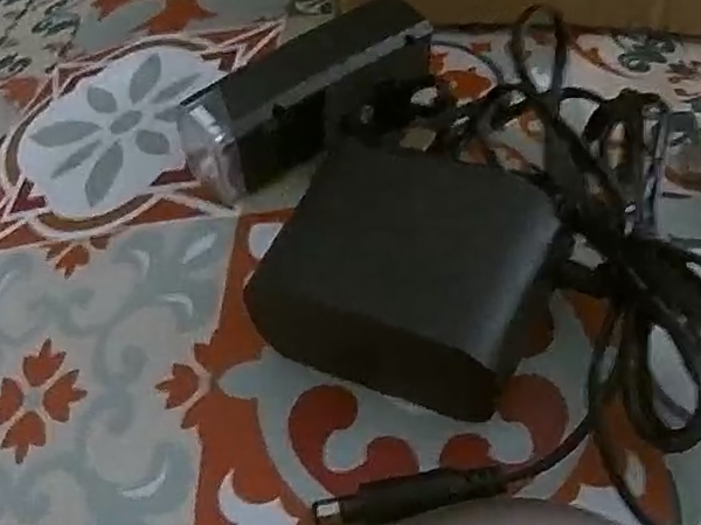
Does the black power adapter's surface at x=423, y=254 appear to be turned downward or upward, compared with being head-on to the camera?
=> Upward
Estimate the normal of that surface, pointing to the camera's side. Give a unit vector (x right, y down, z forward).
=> x=-0.13, y=-0.56, z=-0.82
